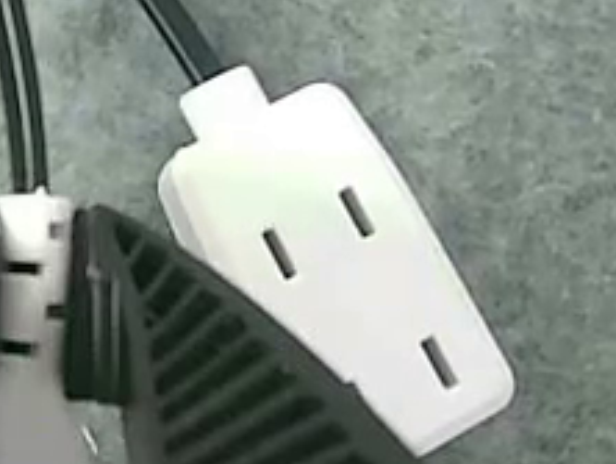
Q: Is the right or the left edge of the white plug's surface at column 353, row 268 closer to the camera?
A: The left edge.
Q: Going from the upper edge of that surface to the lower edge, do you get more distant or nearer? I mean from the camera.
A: Nearer.
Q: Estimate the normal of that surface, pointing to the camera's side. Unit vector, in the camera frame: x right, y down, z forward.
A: (0.21, -0.17, -0.96)
